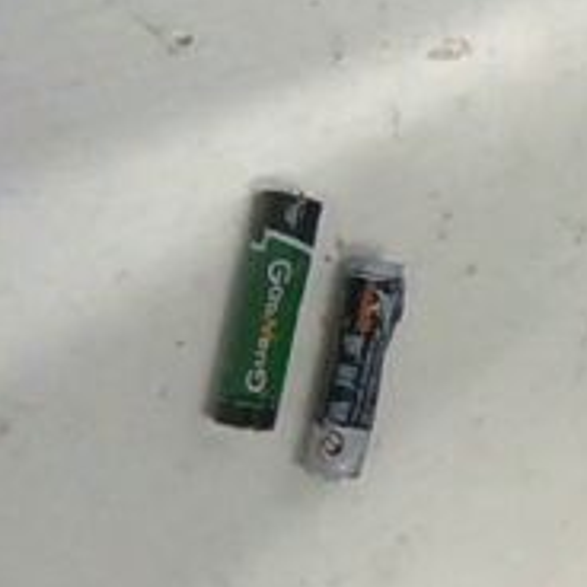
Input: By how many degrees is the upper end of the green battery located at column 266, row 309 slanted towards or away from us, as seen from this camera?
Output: 1° towards us.
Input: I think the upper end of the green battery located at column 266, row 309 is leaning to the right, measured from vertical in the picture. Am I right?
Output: Yes.
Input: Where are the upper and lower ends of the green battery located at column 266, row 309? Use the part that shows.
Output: column 291, row 192 and column 240, row 427
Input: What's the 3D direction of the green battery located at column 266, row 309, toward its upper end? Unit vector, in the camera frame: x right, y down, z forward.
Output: x=0.20, y=-0.98, z=0.00
